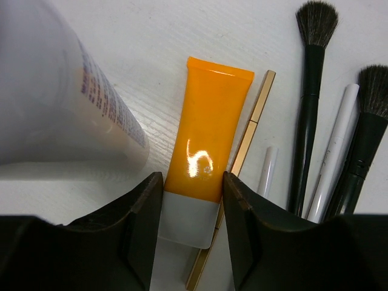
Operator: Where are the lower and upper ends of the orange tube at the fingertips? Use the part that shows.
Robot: [180, 243] and [220, 63]
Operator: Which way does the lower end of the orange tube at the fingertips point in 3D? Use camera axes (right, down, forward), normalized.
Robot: x=-0.22, y=0.97, z=-0.08
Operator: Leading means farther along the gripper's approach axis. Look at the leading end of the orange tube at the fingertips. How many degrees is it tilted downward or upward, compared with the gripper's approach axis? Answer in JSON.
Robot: {"direction": "up", "degrees": 36}
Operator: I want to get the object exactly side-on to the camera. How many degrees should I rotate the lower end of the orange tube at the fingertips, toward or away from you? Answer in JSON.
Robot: {"turn": "away", "degrees": 4}
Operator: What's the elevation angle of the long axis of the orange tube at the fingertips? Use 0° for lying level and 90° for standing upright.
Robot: 5°.
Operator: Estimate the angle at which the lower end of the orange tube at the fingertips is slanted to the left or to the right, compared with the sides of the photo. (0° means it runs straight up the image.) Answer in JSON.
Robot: {"direction": "left", "degrees": 13}
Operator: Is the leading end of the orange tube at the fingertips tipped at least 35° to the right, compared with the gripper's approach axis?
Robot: No.
